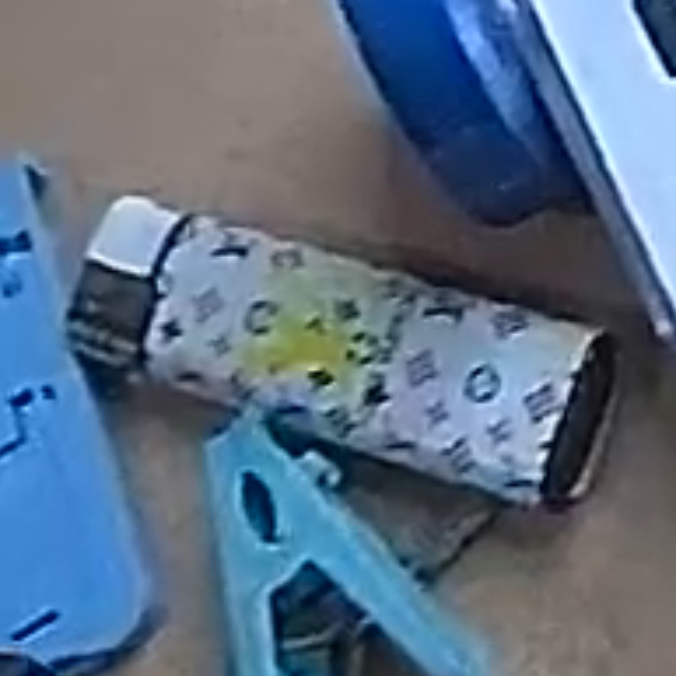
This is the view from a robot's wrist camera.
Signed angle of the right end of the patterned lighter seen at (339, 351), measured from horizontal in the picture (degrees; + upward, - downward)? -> -18
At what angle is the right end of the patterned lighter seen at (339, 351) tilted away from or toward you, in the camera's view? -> 38° toward.
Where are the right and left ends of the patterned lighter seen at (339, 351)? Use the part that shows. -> (603, 435) and (76, 262)
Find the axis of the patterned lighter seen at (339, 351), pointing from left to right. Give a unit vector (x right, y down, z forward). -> [0.76, 0.24, -0.61]
